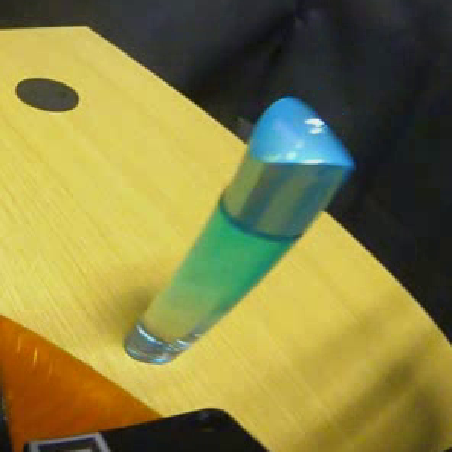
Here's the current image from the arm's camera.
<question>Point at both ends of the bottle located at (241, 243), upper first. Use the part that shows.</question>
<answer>(321, 112) and (138, 361)</answer>
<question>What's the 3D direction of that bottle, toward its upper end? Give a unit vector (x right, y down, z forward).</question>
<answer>x=0.41, y=-0.67, z=-0.62</answer>
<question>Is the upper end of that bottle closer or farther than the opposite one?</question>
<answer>closer</answer>
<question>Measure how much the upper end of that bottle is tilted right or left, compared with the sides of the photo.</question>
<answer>36° right</answer>
